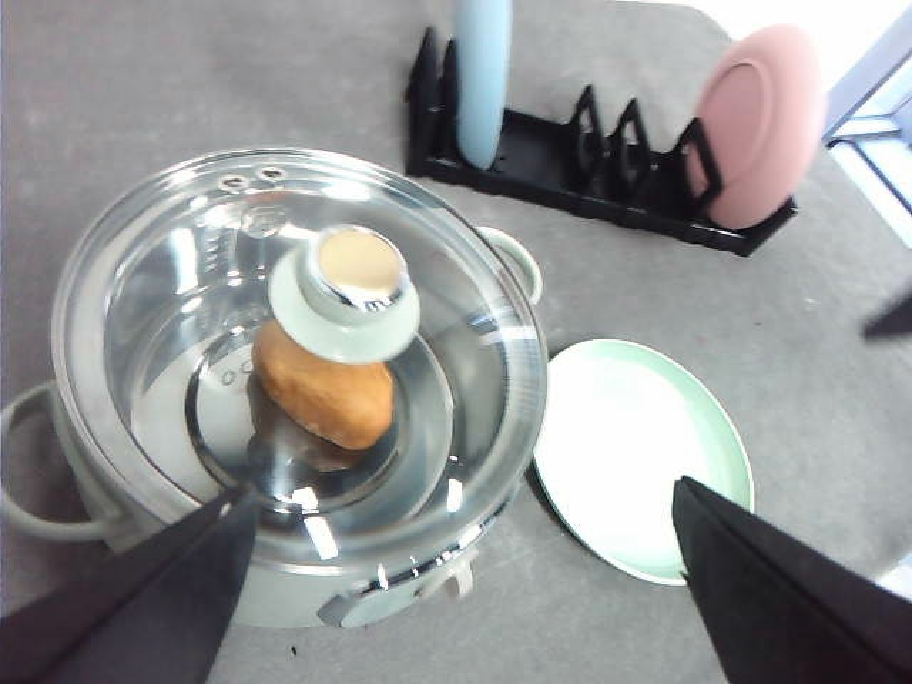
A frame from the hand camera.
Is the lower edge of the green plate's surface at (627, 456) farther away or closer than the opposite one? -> Closer.
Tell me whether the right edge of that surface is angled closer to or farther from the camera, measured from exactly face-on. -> Farther.
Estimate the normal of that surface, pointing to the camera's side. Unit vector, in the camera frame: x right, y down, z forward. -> [0.34, -0.52, -0.78]
